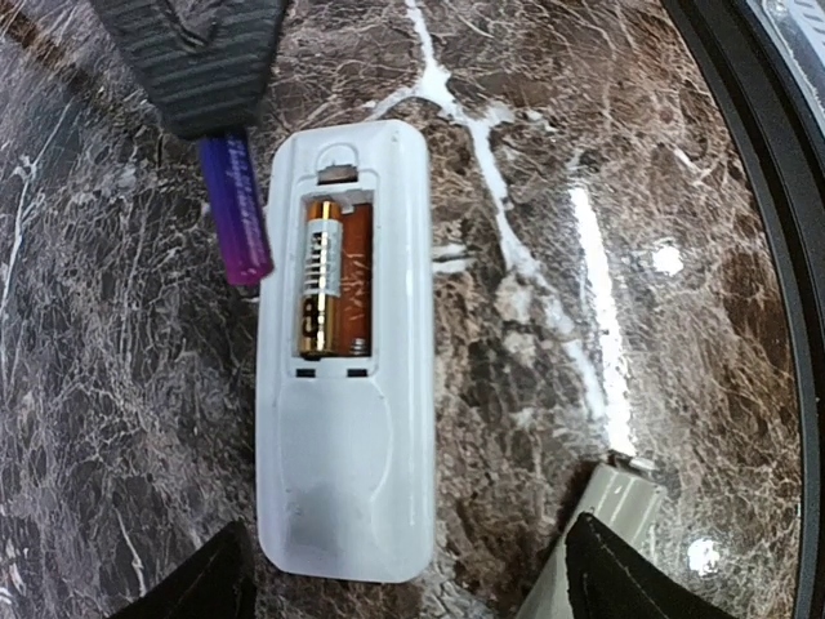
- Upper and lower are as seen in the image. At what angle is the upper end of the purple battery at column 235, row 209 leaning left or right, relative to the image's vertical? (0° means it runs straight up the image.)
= left by 12 deg
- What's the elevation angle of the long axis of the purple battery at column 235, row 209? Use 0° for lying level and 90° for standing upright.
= 34 deg
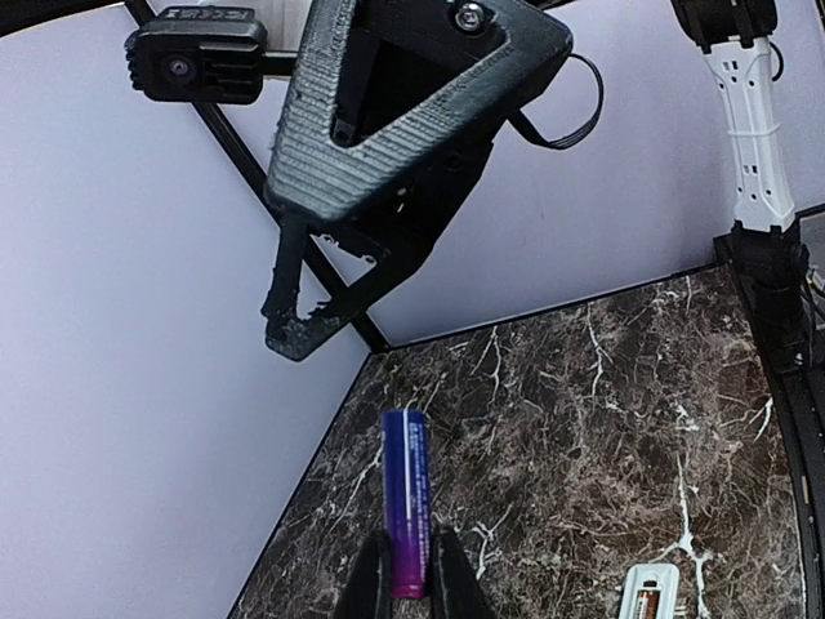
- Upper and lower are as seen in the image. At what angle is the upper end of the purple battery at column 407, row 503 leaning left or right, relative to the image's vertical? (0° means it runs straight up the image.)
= left by 2 deg
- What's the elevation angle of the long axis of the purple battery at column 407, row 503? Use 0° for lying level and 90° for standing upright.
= 26 deg
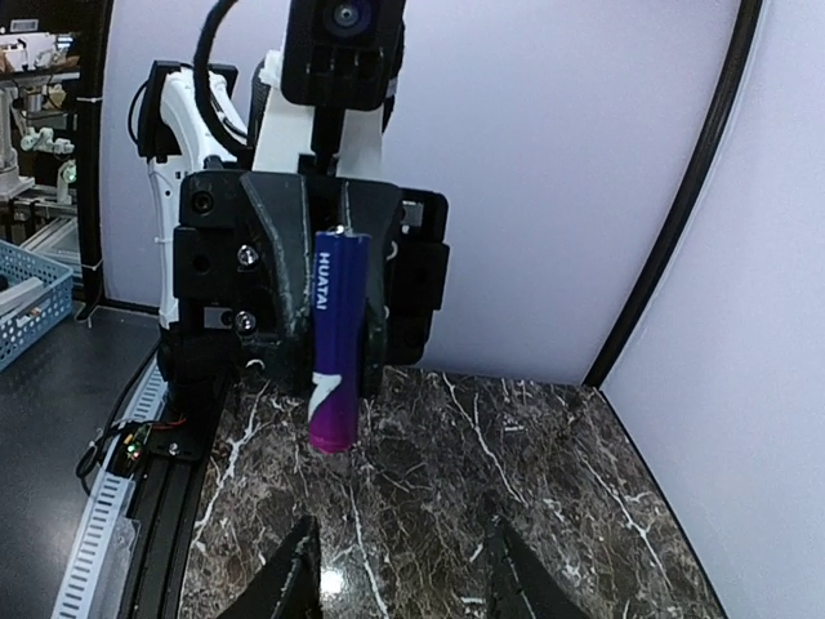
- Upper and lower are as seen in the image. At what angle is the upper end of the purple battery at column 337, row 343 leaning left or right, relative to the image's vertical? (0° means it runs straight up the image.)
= right by 1 deg
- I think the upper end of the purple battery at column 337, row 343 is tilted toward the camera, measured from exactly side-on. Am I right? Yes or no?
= yes
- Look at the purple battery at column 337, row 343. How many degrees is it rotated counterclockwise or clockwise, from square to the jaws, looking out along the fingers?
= clockwise by 3 deg
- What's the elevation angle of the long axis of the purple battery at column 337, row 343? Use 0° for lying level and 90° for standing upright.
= 65 deg
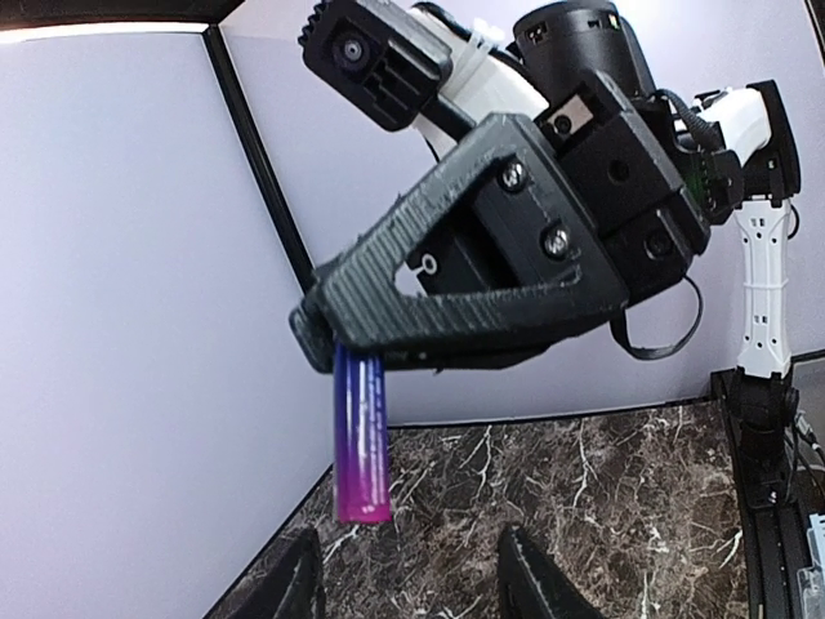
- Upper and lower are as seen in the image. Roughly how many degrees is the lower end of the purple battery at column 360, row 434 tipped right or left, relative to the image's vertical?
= right by 1 deg
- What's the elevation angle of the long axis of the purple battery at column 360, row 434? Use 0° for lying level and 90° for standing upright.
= 48 deg
